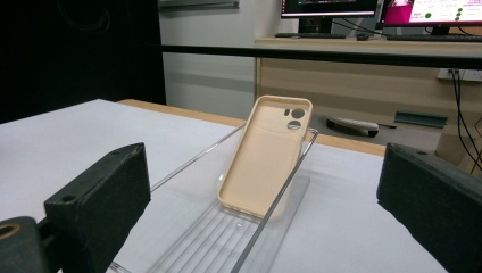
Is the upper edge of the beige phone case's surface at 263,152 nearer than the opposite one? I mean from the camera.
nope
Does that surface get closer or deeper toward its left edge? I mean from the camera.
deeper
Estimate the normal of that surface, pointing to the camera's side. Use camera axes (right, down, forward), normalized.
[-0.20, -0.59, -0.78]
